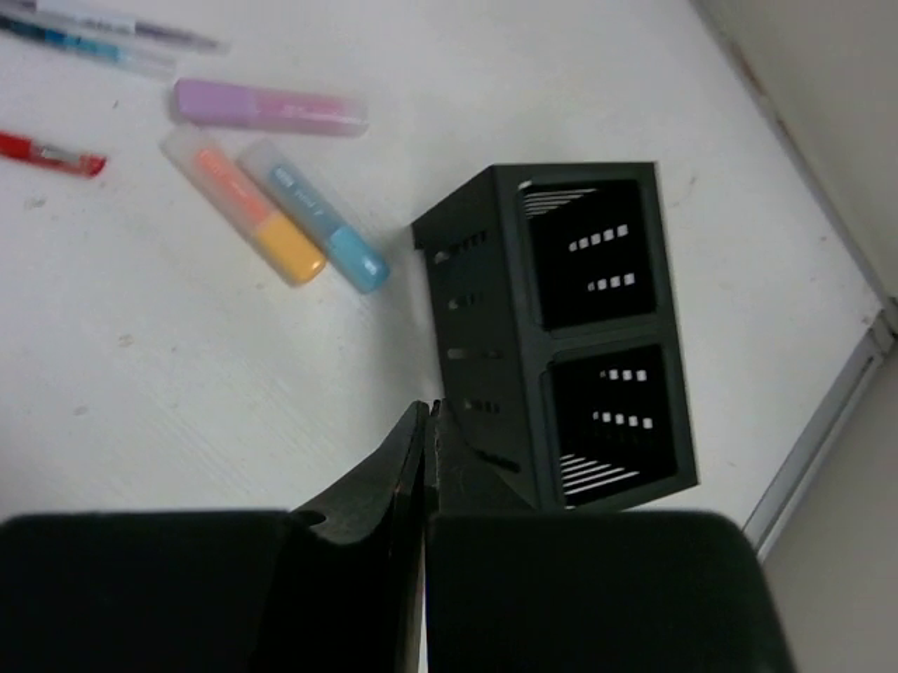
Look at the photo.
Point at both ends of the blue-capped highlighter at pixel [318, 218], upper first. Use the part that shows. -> [249, 146] and [380, 284]
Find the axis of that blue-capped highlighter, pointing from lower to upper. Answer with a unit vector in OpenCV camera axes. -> (-0.68, -0.71, -0.16)
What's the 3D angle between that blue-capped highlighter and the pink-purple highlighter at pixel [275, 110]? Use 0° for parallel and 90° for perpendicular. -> 50°
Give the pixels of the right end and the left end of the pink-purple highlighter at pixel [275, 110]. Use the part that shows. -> [367, 119] and [175, 100]
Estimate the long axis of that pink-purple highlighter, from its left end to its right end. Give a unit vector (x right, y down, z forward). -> (0.91, -0.06, 0.41)
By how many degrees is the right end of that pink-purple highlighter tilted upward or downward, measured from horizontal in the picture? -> 6° down
